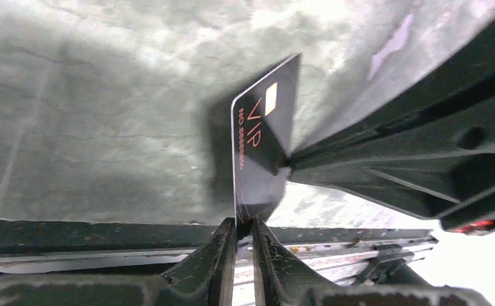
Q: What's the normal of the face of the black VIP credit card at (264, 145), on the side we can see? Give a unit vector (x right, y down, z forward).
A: x=0.82, y=0.32, z=-0.48
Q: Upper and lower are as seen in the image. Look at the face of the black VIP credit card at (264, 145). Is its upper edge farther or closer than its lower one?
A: Closer
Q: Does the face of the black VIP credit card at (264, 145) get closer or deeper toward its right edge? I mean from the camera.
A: Deeper
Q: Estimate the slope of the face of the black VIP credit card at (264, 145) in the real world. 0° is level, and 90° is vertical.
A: 20°
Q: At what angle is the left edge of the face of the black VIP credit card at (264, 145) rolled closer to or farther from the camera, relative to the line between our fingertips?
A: 55° closer to the camera
